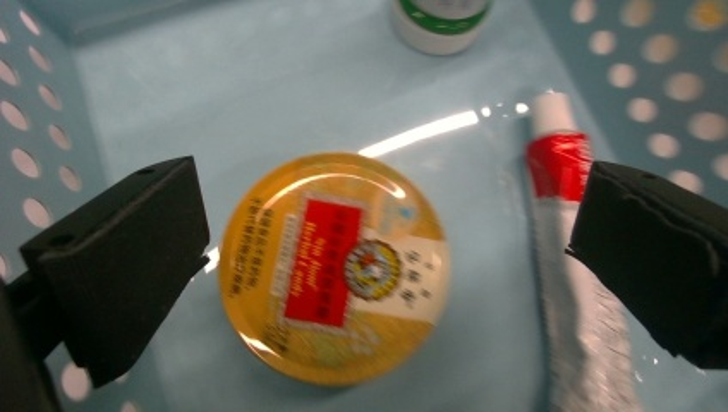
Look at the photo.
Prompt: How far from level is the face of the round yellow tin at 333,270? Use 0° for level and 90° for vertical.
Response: 3°

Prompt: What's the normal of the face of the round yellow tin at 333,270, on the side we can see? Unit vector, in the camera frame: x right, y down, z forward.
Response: (0.10, -0.18, -0.98)

